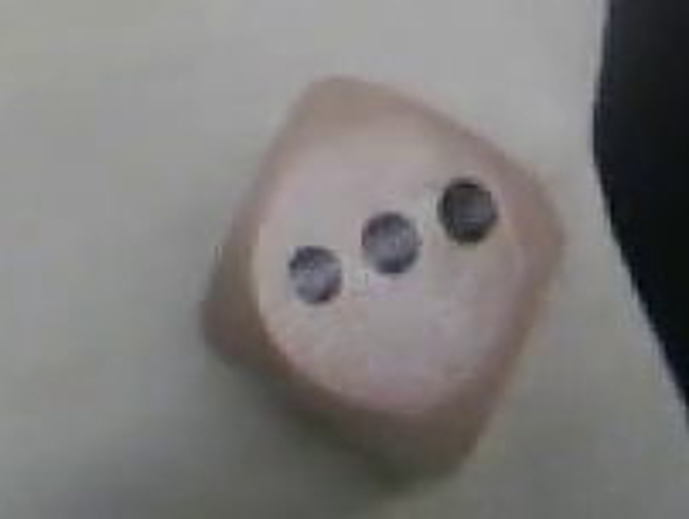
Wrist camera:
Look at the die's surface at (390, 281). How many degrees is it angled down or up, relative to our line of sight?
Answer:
Up by 11 deg.
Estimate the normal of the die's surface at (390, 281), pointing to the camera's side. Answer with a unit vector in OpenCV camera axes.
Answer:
x=-0.02, y=-0.20, z=-0.98
